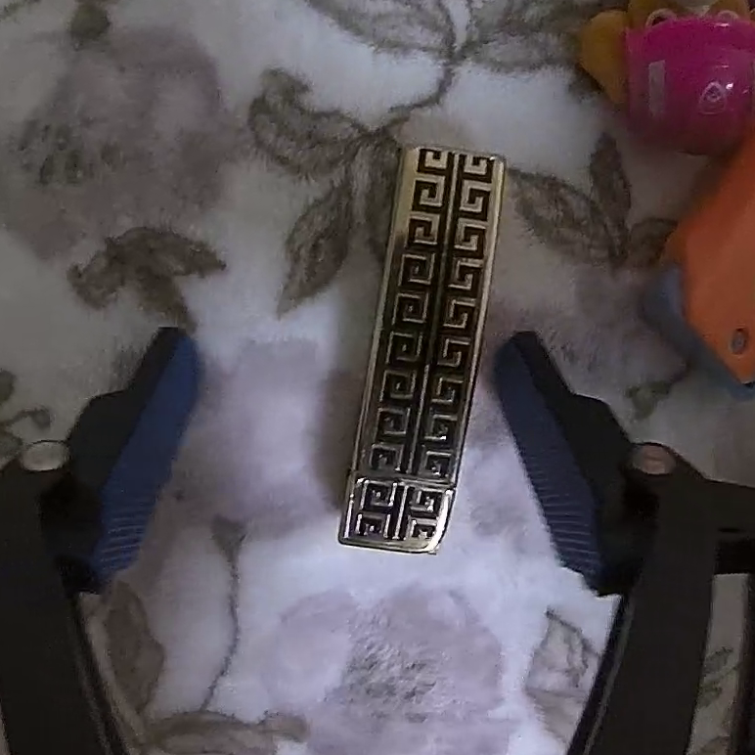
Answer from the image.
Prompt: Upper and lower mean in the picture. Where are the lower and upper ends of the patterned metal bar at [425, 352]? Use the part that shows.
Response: [391, 552] and [451, 149]

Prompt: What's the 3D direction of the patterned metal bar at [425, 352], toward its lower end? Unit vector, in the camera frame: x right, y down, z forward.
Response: [-0.14, 0.98, 0.17]

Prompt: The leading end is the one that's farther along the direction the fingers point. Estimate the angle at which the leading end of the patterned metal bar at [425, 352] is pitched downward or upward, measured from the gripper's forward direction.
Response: up by 66 degrees

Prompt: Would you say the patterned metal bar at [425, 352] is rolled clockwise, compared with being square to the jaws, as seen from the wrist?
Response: yes

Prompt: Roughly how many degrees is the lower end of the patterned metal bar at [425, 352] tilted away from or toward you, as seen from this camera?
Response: away by 8 degrees

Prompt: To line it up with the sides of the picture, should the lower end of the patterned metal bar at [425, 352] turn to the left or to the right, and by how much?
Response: turn it right by 8 degrees

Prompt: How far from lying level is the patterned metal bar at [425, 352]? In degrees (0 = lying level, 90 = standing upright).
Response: 1 degree

